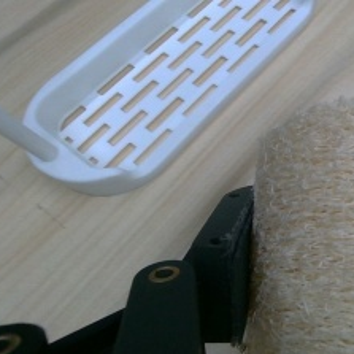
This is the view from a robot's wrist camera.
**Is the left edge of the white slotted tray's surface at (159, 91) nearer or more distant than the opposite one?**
More distant.

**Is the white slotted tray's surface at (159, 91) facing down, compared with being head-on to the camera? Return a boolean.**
False

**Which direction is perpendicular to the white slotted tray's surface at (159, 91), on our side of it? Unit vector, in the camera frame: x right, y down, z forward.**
x=-0.35, y=-0.40, z=-0.85

